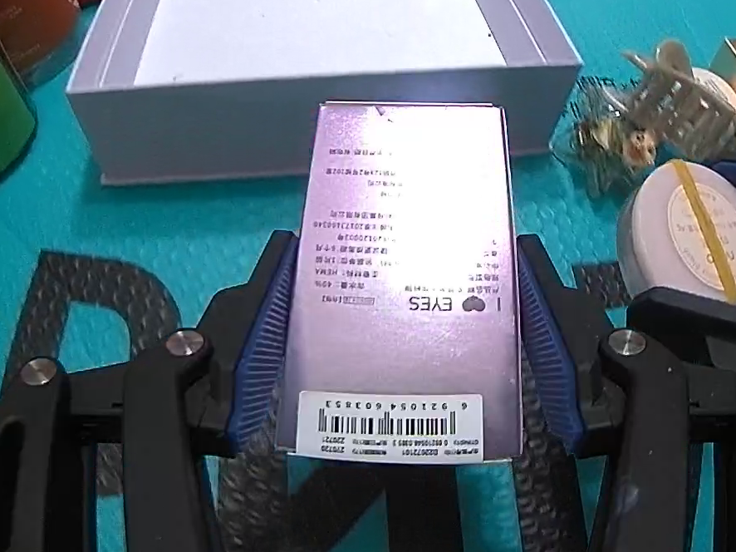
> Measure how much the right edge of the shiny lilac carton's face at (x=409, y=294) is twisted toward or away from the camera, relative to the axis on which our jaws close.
0°
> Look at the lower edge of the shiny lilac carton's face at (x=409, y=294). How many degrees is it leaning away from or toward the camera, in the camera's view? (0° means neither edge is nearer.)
16° toward the camera
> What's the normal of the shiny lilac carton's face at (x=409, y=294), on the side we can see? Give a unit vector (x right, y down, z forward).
[-0.05, -0.32, -0.95]
